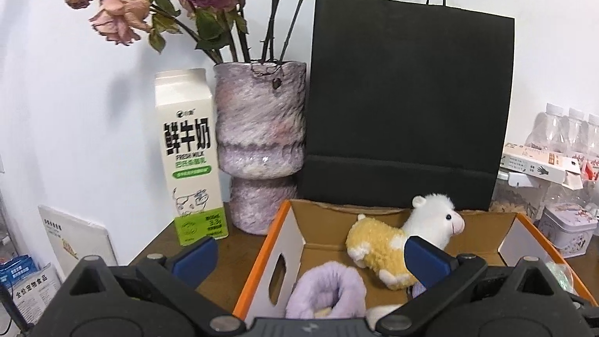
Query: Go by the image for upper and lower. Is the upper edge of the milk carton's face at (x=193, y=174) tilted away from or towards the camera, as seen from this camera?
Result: towards the camera
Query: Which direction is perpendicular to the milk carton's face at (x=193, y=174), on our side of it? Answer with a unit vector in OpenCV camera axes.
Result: (0.45, 0.30, -0.84)
